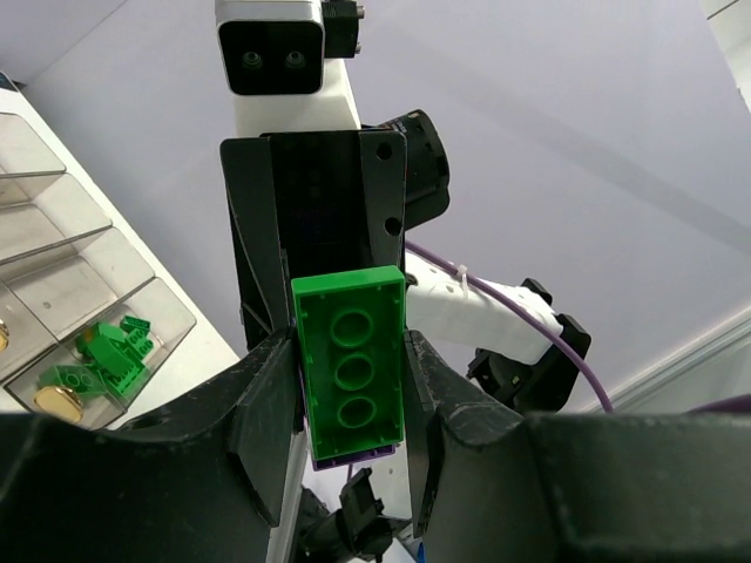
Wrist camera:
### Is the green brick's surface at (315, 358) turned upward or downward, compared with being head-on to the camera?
downward

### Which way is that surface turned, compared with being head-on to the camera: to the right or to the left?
to the right

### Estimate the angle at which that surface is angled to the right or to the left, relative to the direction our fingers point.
14° to the right

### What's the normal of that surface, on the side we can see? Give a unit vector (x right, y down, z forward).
[0.23, 0.42, -0.88]

